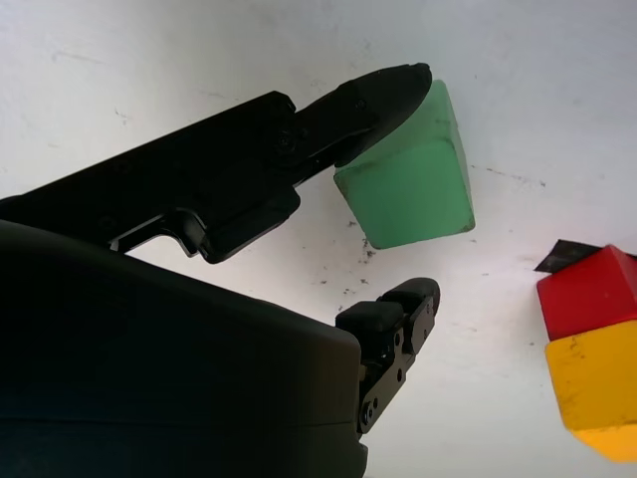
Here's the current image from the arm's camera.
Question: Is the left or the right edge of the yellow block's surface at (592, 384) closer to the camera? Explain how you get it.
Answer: Normal (right, down, forward): [-0.77, -0.53, -0.36]
Result: Right

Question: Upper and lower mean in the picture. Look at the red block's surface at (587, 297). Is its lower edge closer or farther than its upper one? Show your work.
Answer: Normal (right, down, forward): [-0.83, -0.51, -0.23]
Result: Closer

